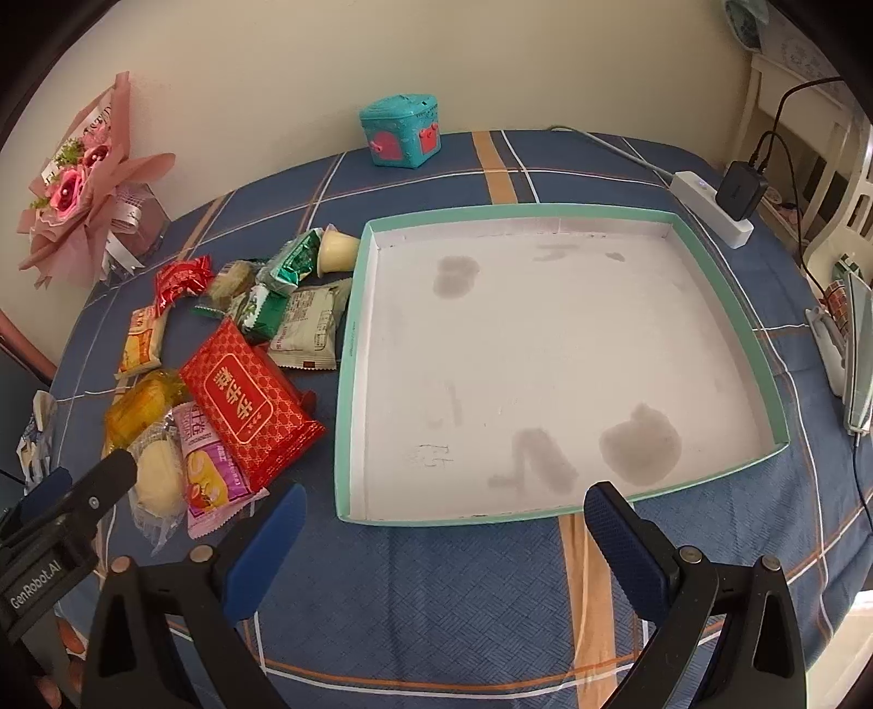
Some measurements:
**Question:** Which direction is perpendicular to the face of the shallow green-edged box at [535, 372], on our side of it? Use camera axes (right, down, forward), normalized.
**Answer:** [-0.12, -0.51, -0.85]

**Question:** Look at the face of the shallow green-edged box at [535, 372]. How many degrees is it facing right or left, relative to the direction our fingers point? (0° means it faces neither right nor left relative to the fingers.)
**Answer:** Left by 8 degrees.

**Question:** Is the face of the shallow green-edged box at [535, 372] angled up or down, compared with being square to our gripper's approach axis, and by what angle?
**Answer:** Up by 41 degrees.

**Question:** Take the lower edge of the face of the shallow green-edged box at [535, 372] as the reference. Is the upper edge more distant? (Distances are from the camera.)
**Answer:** Yes.

